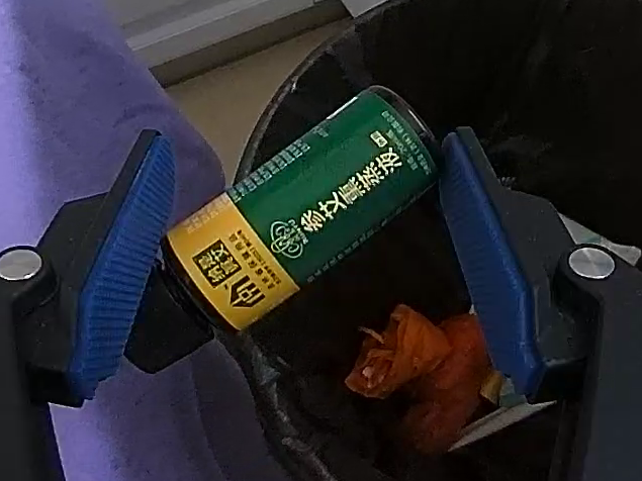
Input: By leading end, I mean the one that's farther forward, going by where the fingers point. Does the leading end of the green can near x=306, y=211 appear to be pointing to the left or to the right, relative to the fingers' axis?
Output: right
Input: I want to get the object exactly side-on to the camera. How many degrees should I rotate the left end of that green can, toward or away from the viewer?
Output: turn it 4° away from the viewer
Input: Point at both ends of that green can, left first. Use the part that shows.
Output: x=194, y=302 and x=414, y=115
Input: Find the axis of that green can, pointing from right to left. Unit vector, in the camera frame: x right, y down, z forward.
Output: x=-0.75, y=0.66, z=-0.06
